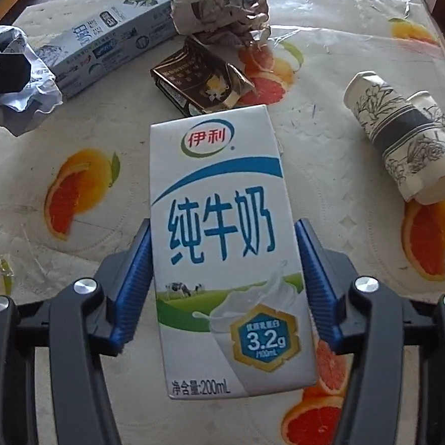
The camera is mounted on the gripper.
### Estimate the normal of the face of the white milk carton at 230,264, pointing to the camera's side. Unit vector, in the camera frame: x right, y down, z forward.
[-0.15, -0.25, -0.96]

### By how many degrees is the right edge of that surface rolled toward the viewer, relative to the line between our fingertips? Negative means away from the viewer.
8

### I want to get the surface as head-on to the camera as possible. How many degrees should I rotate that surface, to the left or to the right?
Turn it to the right by 7°.

